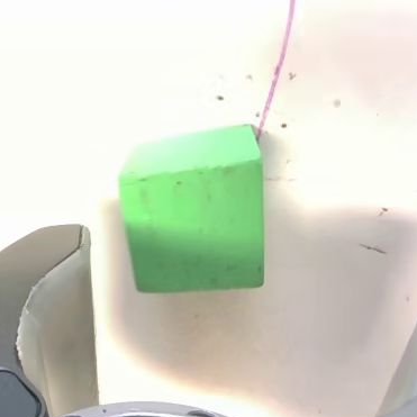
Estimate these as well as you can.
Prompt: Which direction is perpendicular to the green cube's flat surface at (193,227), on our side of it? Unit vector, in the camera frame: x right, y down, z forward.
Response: x=0.04, y=0.35, z=-0.94

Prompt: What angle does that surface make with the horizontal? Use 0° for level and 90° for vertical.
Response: 3 degrees

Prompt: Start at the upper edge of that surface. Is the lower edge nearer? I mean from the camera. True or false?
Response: False

